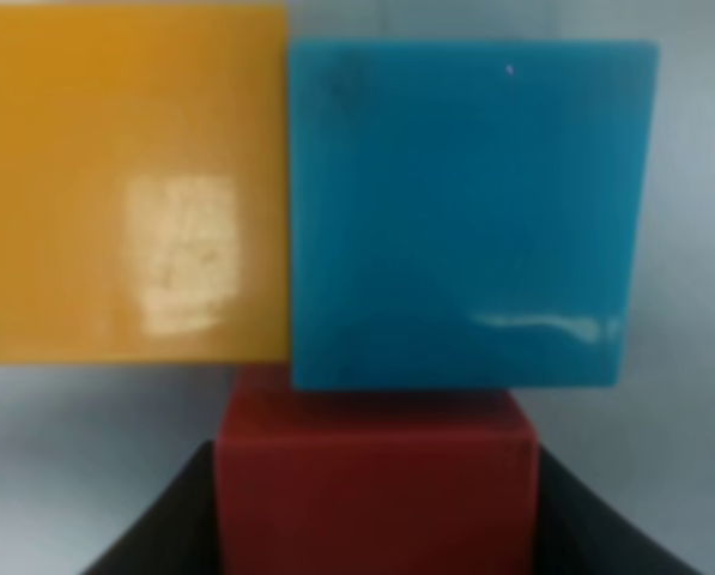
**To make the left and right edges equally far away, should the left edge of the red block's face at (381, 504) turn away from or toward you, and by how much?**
Turn it 7 degrees away from me.

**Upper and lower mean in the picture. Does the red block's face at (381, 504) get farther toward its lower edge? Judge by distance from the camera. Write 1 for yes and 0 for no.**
1

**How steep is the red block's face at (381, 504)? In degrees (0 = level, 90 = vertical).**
2 degrees.

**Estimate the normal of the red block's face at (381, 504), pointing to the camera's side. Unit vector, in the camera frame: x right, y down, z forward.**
(0.07, 0.20, -0.98)

